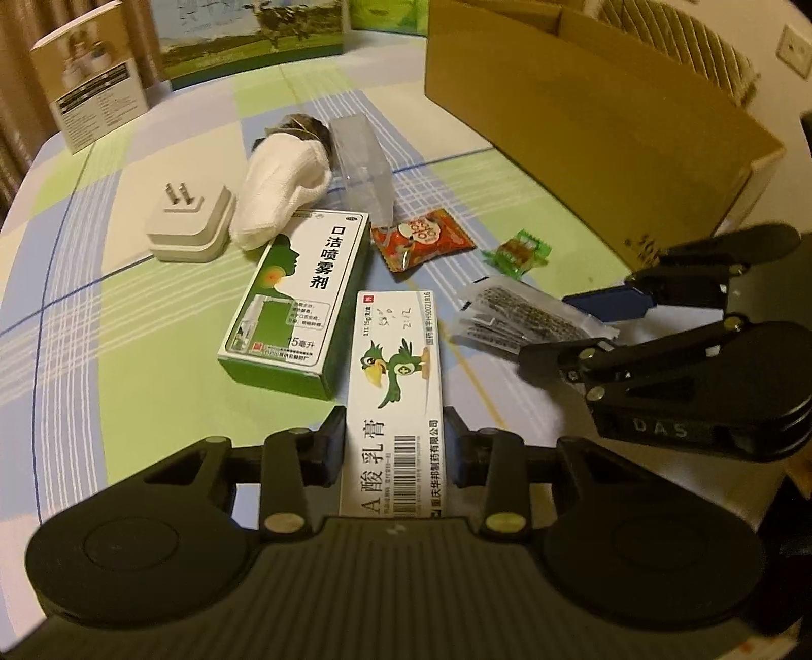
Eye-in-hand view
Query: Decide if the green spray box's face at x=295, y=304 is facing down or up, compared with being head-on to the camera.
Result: up
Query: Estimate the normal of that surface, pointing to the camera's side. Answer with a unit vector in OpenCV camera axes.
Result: x=0.05, y=-0.54, z=-0.84
